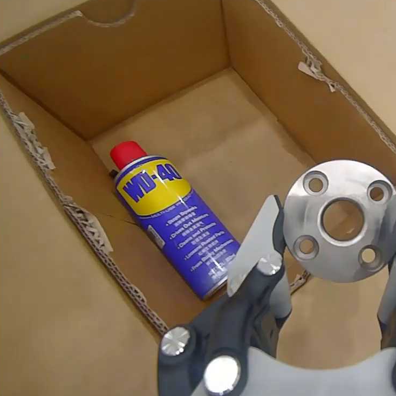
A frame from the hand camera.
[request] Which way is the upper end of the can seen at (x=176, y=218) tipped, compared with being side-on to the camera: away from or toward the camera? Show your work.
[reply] Ends: upper (x=121, y=143); lower (x=226, y=284)
Axis, lower to upper (right, down, forward): x=-0.53, y=-0.78, z=0.33
Result: Away.
